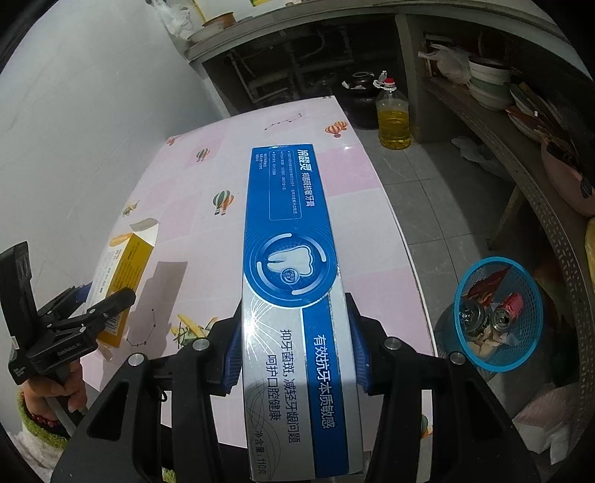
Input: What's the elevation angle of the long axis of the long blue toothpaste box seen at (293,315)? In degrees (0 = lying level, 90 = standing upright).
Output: 4 deg
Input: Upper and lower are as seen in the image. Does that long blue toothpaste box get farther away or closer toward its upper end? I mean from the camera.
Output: Farther away
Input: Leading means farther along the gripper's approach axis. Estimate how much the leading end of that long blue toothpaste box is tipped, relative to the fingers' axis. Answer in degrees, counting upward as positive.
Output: 43
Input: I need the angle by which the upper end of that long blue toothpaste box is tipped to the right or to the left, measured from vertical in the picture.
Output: Left by 6 deg
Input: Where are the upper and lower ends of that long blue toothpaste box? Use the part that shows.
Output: (277,145) and (313,479)
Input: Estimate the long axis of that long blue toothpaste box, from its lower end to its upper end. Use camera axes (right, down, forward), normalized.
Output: (-0.11, -0.83, 0.55)
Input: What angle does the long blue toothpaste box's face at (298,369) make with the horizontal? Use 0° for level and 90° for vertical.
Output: 16 deg
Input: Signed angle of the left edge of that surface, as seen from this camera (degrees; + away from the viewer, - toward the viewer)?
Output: 1
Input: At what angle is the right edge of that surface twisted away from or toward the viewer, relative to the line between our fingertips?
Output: Toward by 2 deg
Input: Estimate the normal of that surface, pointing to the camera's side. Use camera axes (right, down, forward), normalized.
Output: (-0.02, -0.59, -0.81)
